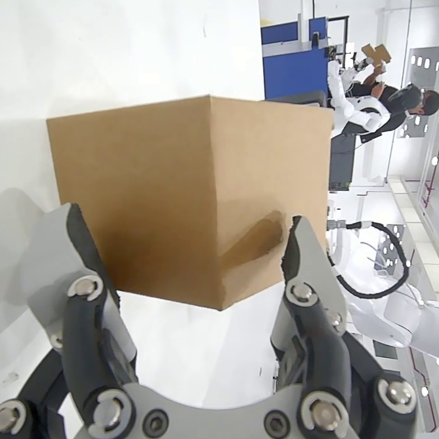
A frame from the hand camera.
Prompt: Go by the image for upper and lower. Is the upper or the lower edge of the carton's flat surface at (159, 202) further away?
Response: lower

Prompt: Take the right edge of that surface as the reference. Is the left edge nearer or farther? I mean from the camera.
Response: farther

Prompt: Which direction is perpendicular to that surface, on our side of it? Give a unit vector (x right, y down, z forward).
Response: [-0.36, 0.28, -0.89]

